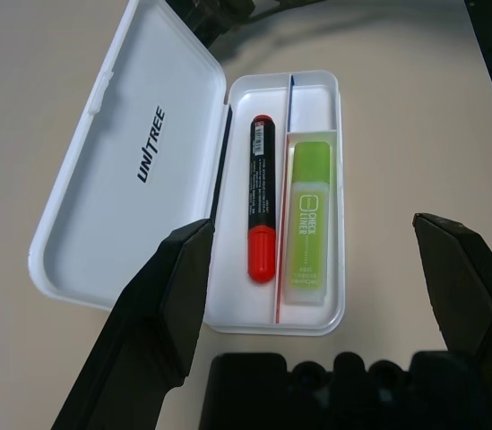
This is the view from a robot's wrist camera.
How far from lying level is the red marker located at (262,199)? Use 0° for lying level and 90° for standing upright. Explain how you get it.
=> Ends: lower (263,282); upper (261,115)
Axis, upper to lower (right, down, forward): (-0.01, 0.89, -0.45)
Up: (-0.23, -0.47, -0.85)
Result: 2°
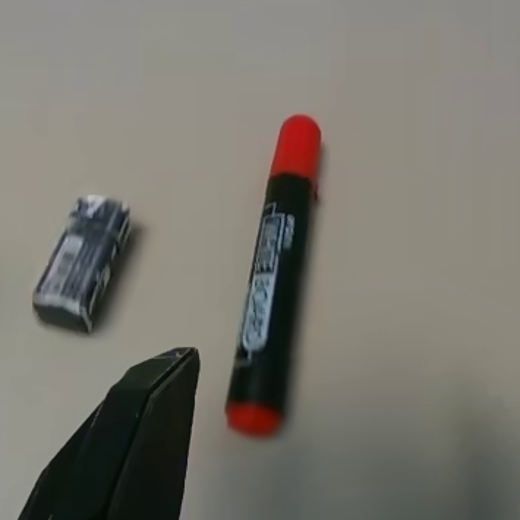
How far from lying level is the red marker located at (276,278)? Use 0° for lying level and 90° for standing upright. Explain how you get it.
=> Ends: upper (304,116); lower (248,434)
Axis, lower to upper (right, down, forward): (0.17, -0.85, 0.50)
Up: (0.15, -0.48, -0.86)
Result: 0°
